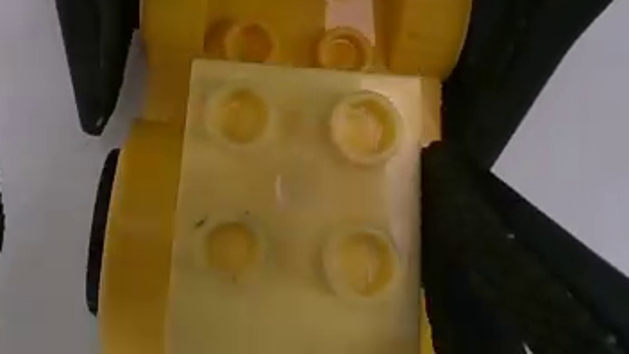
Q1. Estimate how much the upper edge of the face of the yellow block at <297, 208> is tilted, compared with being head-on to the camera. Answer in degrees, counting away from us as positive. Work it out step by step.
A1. Normal (right, down, forward): x=0.10, y=0.05, z=-0.99
Result: -5

